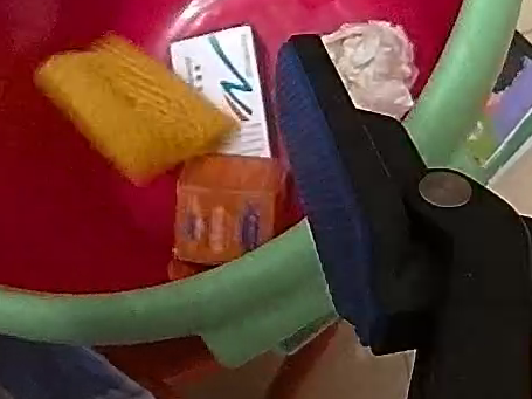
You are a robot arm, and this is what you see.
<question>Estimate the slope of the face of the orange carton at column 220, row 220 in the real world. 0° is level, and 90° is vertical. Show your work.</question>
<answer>Normal (right, down, forward): (-0.21, 0.12, -0.97)
Up: (-0.16, -0.21, -0.97)
Result: 20 degrees</answer>
